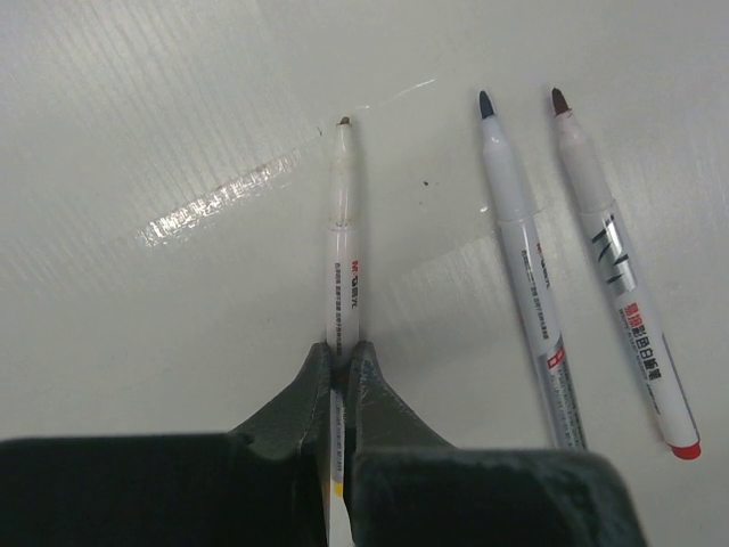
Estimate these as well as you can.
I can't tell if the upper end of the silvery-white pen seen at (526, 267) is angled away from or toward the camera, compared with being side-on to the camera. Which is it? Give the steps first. Ends: upper (482, 91); lower (571, 450)
Axis, lower to upper (right, down, forward): x=-0.33, y=-0.90, z=-0.27
Result: toward the camera
